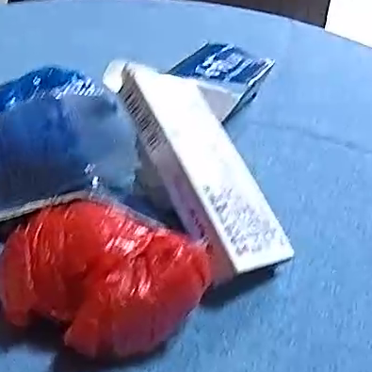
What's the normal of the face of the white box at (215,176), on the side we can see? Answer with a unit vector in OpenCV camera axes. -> (0.61, -0.53, -0.58)
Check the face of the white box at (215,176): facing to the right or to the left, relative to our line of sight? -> Right.
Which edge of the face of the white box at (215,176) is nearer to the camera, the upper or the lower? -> Lower.
